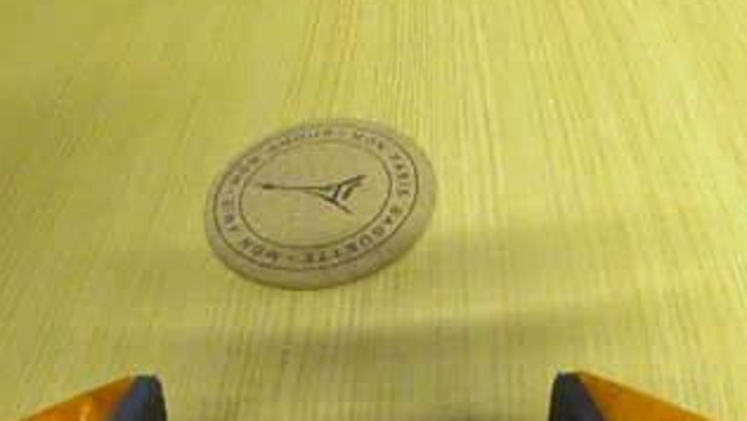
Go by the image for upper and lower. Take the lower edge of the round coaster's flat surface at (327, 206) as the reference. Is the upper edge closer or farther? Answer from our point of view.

farther

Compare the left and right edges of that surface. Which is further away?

the left edge

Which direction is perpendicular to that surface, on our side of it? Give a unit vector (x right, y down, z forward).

[-0.16, -0.63, -0.76]

